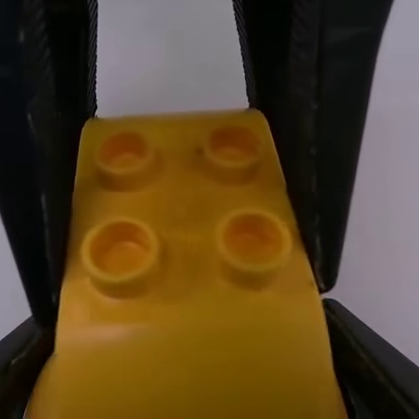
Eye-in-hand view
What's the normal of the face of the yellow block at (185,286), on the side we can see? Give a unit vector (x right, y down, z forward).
[0.06, -0.44, -0.90]

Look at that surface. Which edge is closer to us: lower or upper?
The lower edge

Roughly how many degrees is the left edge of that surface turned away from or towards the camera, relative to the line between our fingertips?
2° towards the camera

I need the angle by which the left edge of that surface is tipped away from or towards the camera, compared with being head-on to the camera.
0°

